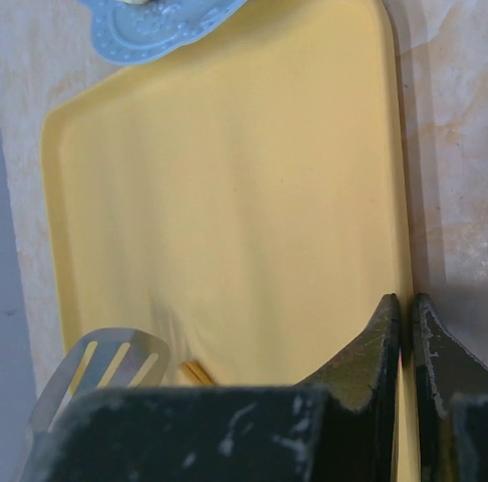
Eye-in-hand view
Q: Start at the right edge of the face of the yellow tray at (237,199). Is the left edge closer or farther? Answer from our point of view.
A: Farther
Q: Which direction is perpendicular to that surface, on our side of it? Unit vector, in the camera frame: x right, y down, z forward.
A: x=-0.82, y=0.09, z=-0.57
